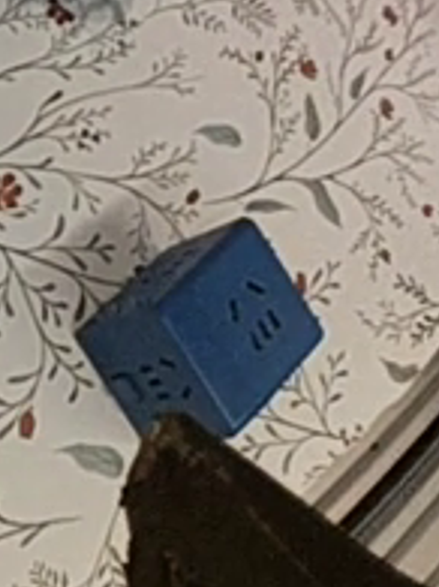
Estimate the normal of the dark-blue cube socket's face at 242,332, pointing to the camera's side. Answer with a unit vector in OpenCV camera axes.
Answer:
x=0.59, y=-0.18, z=-0.78
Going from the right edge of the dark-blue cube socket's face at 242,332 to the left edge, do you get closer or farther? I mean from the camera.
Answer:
closer
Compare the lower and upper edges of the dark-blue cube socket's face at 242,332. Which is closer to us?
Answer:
lower
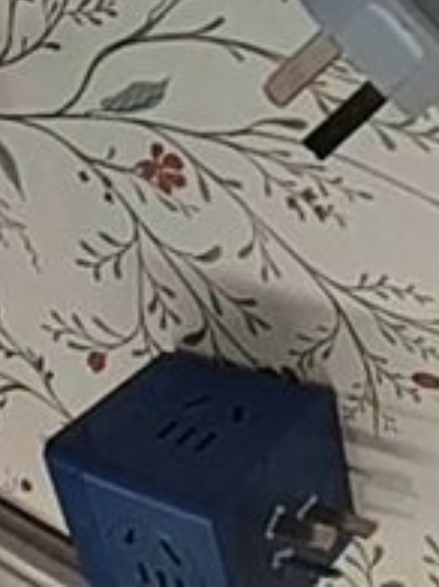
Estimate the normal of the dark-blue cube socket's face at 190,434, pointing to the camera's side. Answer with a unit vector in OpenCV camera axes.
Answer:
x=-0.15, y=-0.84, z=-0.52
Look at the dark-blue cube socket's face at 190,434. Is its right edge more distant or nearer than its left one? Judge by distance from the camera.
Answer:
nearer
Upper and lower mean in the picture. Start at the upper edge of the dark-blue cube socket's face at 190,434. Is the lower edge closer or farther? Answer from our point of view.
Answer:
closer
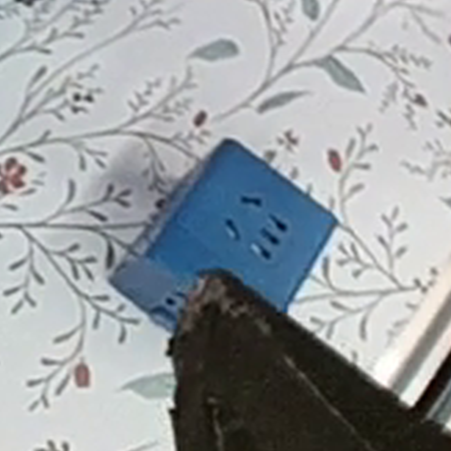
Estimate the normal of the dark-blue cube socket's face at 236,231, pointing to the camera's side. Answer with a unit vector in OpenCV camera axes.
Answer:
x=0.34, y=-0.23, z=-0.91
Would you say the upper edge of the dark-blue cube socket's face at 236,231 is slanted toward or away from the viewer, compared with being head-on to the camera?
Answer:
away
